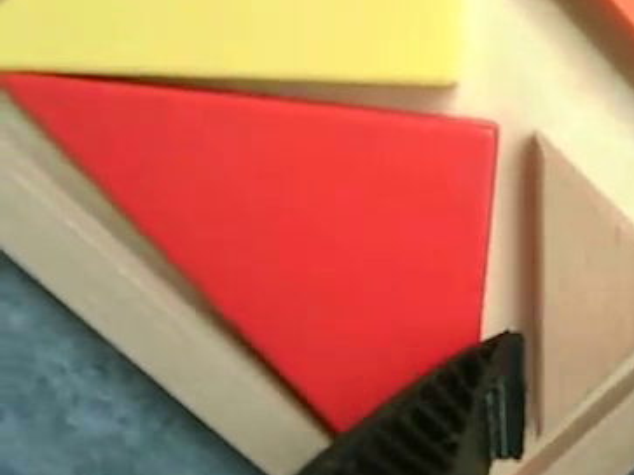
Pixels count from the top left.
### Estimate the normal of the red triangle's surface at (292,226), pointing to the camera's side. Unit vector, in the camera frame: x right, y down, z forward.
[-0.19, 0.25, -0.95]

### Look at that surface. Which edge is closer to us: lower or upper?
The upper edge.

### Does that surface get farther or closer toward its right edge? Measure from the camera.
Closer.

